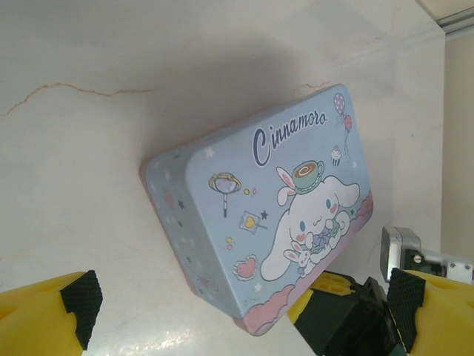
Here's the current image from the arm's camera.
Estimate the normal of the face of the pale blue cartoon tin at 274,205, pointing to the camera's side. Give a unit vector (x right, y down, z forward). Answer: x=0.61, y=0.01, z=-0.79
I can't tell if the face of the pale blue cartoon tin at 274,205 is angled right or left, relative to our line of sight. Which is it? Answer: Right.
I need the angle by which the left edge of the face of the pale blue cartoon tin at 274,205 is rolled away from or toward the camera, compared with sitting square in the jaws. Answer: Toward the camera by 39°.
